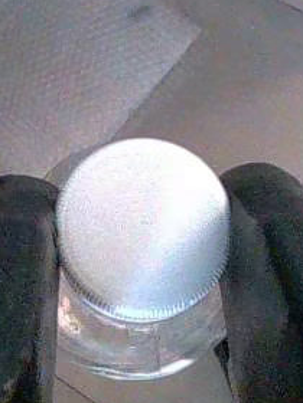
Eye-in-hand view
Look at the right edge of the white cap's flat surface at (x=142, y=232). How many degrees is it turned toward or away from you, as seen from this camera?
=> 3 degrees toward me
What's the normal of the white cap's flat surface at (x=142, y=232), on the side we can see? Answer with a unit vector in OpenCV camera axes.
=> x=-0.03, y=-0.01, z=-1.00
